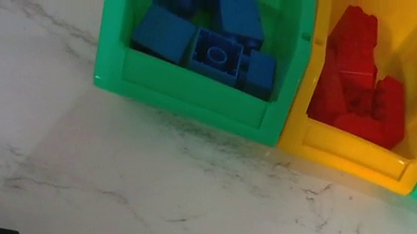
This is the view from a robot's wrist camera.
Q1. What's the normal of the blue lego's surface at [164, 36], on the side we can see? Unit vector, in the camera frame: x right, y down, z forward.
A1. (0.17, -0.57, -0.80)

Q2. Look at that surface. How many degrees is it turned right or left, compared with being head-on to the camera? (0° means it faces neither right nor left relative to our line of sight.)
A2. Right by 10 deg

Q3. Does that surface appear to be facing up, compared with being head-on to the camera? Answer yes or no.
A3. Yes

